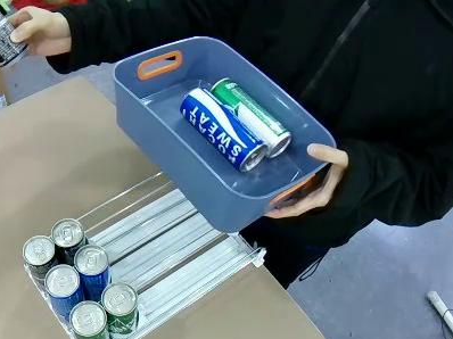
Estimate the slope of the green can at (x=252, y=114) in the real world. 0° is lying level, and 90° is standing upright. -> 2 degrees
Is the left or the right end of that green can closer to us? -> the right end
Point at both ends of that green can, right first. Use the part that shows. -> (x=286, y=147) and (x=217, y=82)
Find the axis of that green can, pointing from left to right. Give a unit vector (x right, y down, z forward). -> x=0.63, y=0.69, z=-0.36
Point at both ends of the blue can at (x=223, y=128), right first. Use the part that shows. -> (x=258, y=163) and (x=188, y=95)
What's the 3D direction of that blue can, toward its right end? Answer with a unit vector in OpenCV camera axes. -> x=0.66, y=0.70, z=-0.30
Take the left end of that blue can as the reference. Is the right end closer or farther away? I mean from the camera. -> closer
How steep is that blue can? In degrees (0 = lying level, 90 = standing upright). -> 5 degrees
